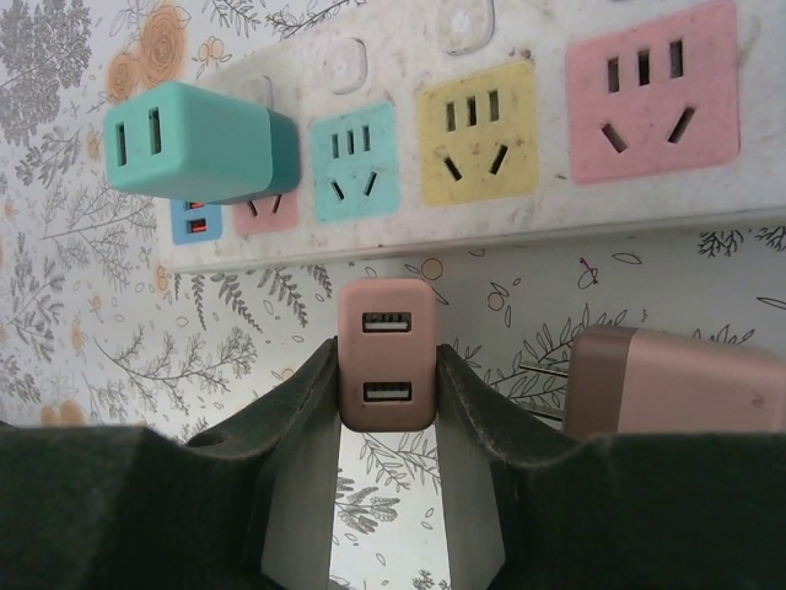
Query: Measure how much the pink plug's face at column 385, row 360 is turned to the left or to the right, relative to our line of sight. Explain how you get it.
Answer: Normal (right, down, forward): x=0.06, y=0.08, z=-0.99
Result: Right by 3 degrees.
